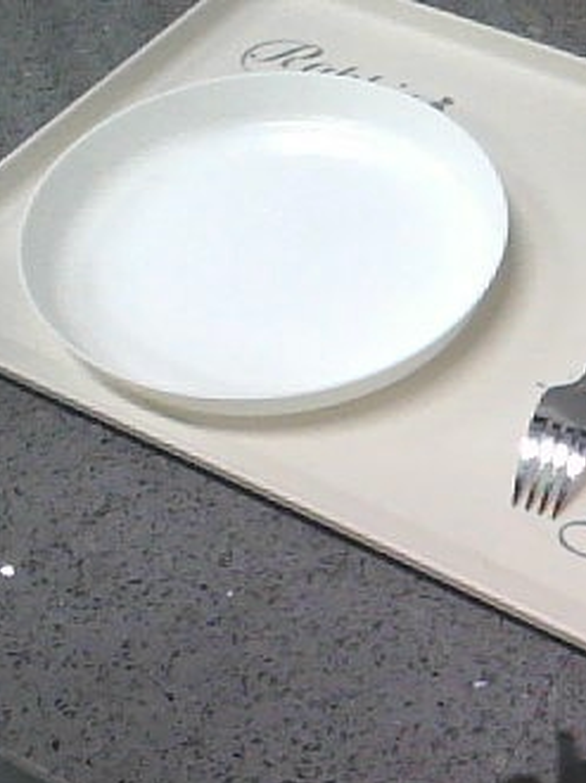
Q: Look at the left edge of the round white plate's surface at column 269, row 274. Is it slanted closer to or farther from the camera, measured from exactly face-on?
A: Farther from the camera.
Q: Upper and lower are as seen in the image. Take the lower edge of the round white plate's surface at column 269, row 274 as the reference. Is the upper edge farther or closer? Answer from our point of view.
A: Farther.
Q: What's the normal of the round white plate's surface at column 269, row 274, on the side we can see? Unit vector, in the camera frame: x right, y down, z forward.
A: [-0.15, -0.65, -0.74]
